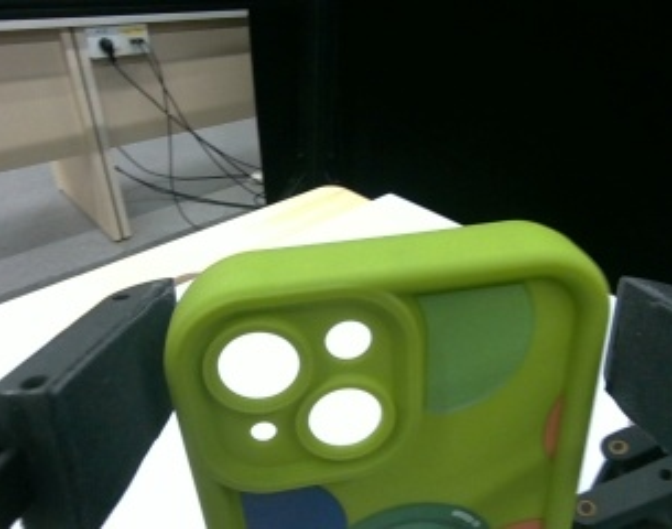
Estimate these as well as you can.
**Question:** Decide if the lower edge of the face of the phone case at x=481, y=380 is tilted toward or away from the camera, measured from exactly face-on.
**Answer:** Away

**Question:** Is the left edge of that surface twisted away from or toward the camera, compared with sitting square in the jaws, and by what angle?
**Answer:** 6° toward

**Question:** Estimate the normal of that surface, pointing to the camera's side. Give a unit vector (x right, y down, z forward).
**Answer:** [0.07, 0.29, -0.95]

